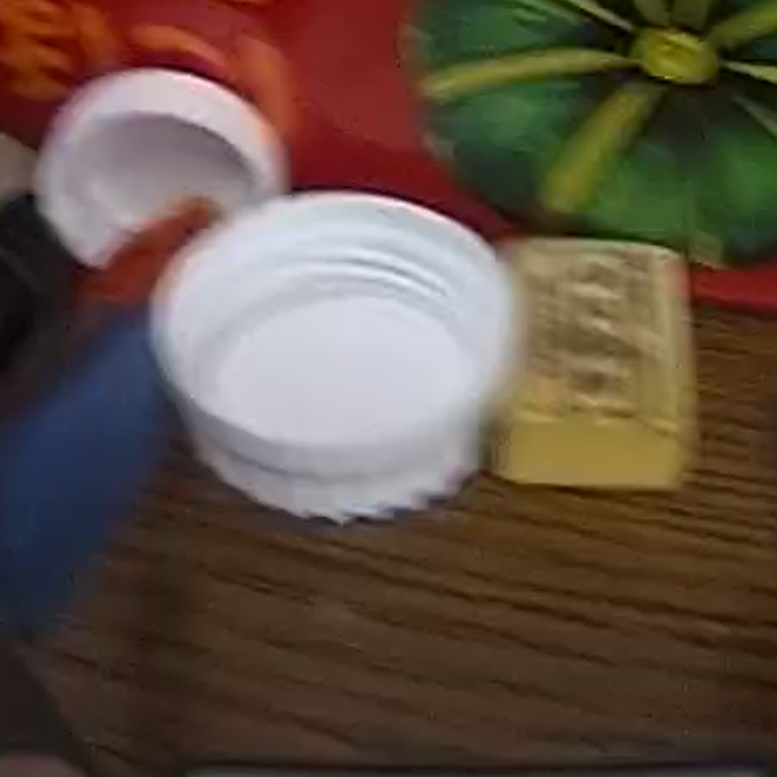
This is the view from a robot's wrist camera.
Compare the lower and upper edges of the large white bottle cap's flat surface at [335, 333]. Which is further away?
upper
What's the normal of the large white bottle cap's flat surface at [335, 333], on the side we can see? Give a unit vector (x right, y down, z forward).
(0.02, -0.58, -0.82)
